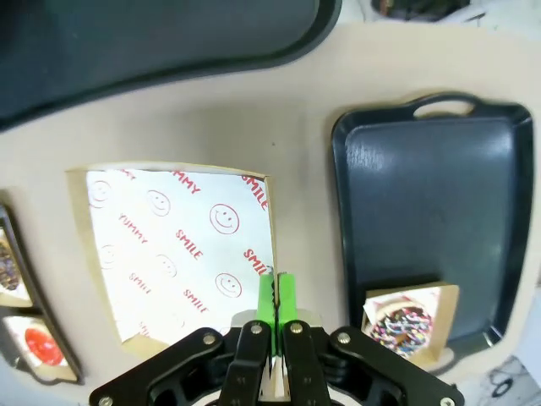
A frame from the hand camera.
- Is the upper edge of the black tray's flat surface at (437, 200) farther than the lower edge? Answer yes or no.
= No.
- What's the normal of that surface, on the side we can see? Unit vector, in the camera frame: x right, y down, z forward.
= [-0.02, 0.27, -0.96]
